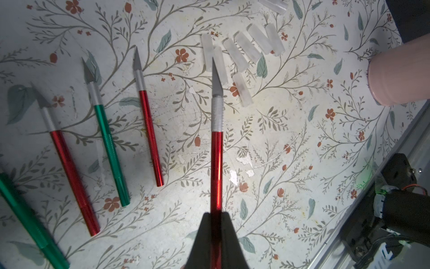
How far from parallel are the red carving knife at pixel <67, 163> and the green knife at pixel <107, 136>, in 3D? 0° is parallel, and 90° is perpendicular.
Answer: 4°
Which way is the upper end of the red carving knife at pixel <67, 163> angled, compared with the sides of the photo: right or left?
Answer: left
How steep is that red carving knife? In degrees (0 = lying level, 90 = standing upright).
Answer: 0°
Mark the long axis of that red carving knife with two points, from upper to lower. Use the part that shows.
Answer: <36, 84> and <96, 234>
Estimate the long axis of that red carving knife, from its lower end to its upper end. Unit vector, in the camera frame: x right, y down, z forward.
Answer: x=-0.33, y=-0.94, z=-0.07
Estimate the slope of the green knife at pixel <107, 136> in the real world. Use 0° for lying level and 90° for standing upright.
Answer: 0°
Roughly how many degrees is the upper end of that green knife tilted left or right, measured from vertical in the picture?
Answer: 16° left
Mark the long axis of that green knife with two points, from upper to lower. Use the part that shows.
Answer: <85, 58> and <126, 205>
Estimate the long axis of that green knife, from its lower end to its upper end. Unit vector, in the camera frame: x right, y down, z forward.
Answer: x=-0.27, y=-0.96, z=-0.04
